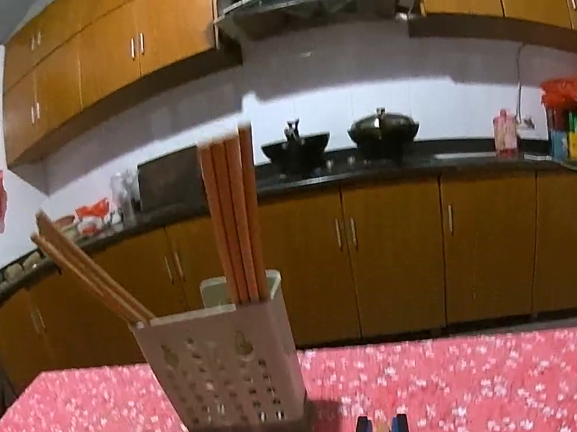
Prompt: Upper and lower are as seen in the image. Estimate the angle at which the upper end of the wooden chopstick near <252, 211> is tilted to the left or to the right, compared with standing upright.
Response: To the right by 5 degrees

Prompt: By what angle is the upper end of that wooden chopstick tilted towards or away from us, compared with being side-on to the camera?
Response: Towards us by 33 degrees

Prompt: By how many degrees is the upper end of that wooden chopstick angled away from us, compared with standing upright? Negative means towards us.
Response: -24

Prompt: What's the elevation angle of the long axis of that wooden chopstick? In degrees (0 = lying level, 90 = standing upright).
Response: 66 degrees

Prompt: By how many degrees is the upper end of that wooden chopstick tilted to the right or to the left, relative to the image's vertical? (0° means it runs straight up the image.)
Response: To the left by 6 degrees

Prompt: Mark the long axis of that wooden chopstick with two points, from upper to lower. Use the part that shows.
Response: <245, 123> and <264, 300>

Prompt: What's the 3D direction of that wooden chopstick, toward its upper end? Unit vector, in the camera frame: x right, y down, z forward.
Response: [-0.05, -0.84, -0.53]

